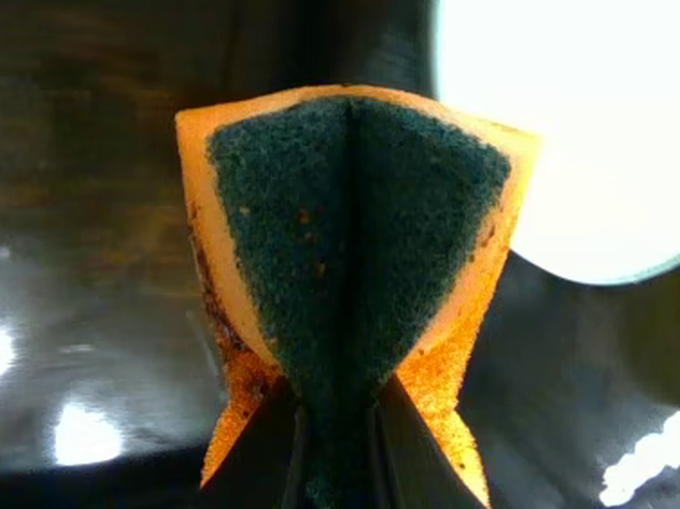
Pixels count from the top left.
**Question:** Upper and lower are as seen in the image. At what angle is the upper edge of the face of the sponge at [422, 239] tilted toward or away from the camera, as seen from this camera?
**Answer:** 8° away from the camera

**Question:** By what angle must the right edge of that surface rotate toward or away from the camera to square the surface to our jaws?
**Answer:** turn it 3° toward the camera

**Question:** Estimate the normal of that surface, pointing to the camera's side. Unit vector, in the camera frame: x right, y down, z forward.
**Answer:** (0.06, -0.12, -0.99)

